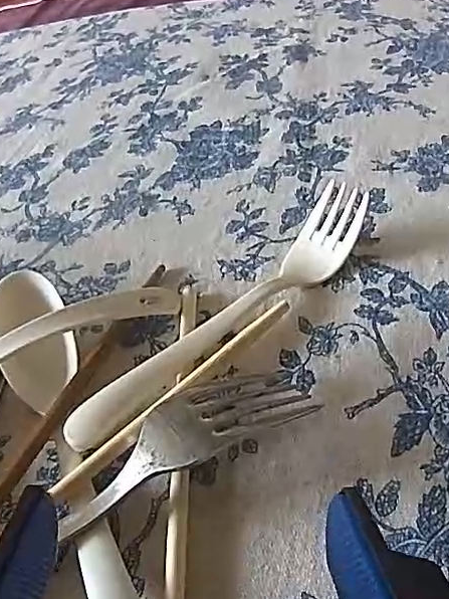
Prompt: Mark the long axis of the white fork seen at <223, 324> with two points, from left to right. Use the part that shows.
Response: <68, 443> and <376, 205>

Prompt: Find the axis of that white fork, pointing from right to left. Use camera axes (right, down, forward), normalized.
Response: (-0.70, 0.53, -0.48)

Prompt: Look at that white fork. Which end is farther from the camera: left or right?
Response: right

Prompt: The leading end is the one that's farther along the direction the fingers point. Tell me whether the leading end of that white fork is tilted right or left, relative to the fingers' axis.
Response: right

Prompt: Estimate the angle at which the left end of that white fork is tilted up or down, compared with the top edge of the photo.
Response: down by 38°

